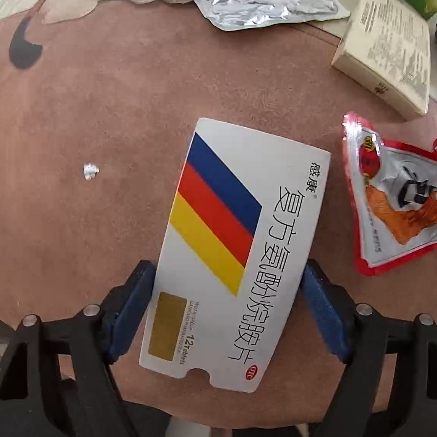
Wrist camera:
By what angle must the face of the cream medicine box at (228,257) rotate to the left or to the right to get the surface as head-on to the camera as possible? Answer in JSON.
{"turn": "right", "degrees": 1}
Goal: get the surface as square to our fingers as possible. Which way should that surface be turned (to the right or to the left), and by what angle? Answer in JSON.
{"turn": "right", "degrees": 3}
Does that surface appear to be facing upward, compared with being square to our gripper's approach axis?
Yes.
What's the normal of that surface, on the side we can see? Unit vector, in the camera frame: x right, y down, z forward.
[-0.07, 0.01, -1.00]
